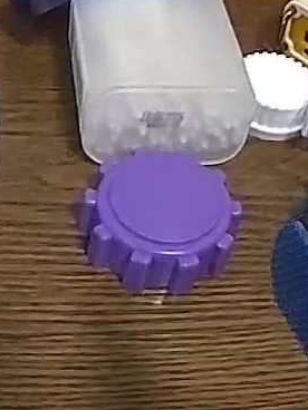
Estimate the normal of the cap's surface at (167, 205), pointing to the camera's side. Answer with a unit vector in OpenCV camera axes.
(0.17, -0.65, -0.74)
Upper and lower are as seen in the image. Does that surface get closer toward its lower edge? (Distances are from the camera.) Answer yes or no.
yes
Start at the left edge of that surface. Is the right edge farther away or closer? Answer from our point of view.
farther away
